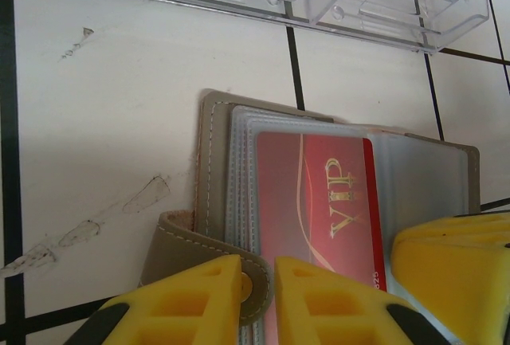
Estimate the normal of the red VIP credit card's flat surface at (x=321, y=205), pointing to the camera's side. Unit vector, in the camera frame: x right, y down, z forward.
(0.45, -0.12, -0.89)
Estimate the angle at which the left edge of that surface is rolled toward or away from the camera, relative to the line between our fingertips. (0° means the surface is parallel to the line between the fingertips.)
27 degrees toward the camera
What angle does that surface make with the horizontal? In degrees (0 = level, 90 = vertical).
2 degrees
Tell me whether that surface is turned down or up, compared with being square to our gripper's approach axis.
up
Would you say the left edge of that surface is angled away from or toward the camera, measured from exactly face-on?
toward the camera
